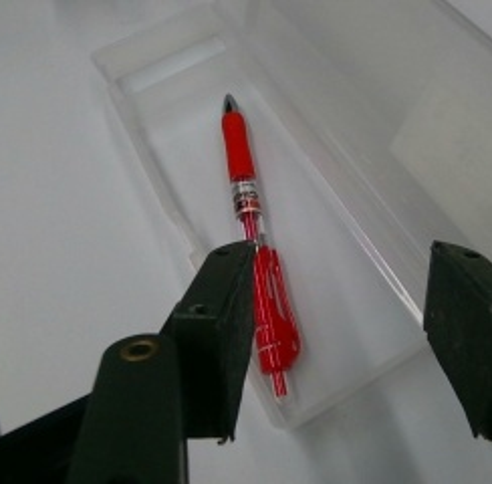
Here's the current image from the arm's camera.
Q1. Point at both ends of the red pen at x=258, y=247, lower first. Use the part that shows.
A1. x=291, y=397 and x=226, y=95

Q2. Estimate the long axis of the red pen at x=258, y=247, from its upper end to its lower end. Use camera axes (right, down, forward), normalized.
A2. (0.18, 0.87, -0.46)

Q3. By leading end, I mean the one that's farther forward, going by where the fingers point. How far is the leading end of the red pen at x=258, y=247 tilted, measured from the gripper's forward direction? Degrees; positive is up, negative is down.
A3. 45

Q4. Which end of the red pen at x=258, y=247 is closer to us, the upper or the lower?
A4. Lower

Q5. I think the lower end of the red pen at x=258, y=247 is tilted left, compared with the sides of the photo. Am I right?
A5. No

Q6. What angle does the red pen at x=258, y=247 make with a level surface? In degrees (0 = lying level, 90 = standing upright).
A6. 1°

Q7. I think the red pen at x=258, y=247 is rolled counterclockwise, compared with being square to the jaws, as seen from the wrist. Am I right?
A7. Yes

